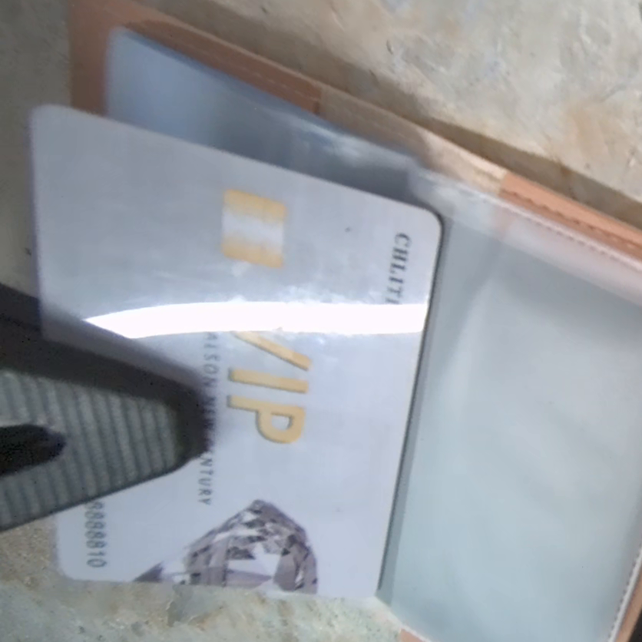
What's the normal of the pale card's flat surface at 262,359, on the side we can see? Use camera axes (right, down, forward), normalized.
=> [-0.44, 0.34, -0.83]
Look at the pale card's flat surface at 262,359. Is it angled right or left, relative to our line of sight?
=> Left
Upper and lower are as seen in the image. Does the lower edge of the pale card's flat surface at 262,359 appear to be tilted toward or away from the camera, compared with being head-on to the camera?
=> Away
